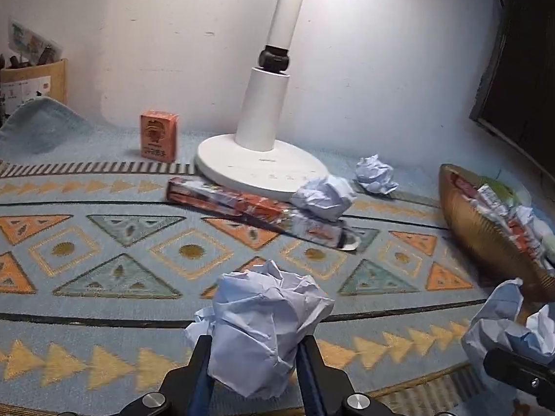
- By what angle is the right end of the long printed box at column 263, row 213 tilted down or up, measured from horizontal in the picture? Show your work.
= Ends: right column 359, row 244; left column 167, row 185
Result: 17° down
